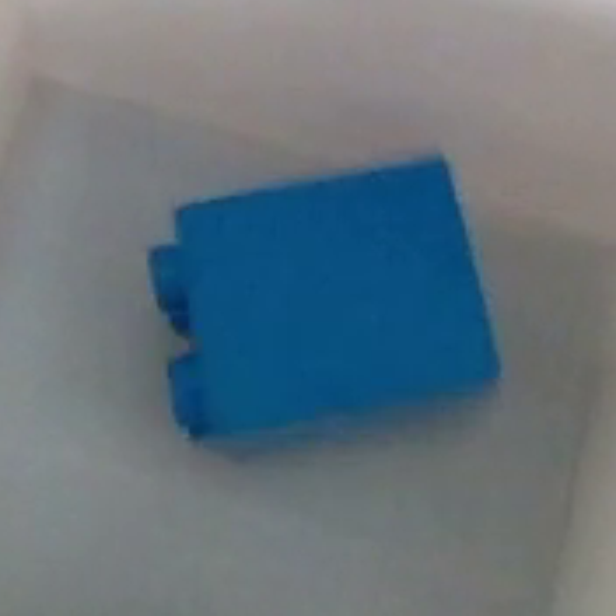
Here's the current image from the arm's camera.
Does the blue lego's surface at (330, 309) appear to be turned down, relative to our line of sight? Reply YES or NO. NO
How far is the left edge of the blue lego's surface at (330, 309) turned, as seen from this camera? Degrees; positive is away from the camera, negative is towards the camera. -6
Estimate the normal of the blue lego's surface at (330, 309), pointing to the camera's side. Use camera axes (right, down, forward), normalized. (0.09, -0.23, -0.97)
